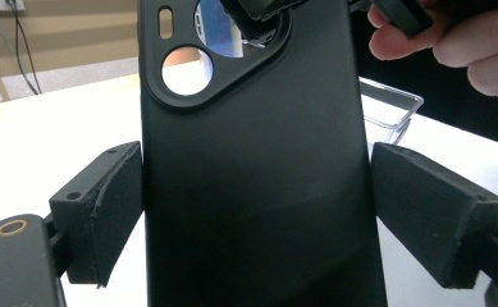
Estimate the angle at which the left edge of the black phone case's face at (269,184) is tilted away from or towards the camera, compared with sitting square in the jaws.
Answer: 1 deg away
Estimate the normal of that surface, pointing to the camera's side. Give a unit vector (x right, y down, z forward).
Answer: x=0.06, y=-0.21, z=-0.98
